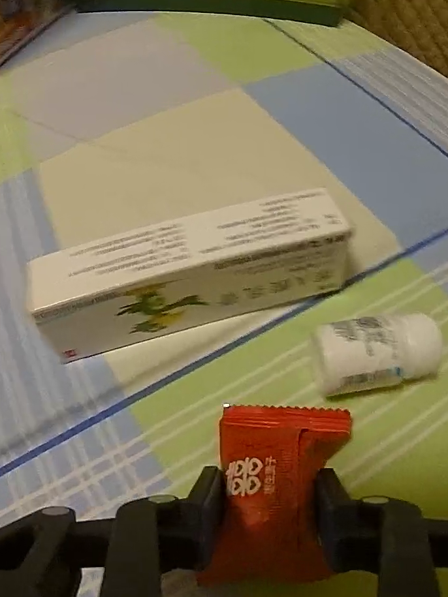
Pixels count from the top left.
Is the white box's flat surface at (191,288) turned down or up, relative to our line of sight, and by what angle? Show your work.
Normal (right, down, forward): [0.26, 0.75, -0.61]
Result: 49° down
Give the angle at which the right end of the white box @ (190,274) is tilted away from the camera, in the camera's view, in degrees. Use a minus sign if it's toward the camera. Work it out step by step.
Ends: right (351,232); left (32,324)
Axis, left to right (right, down, forward): [0.96, -0.27, 0.09]
Result: 3
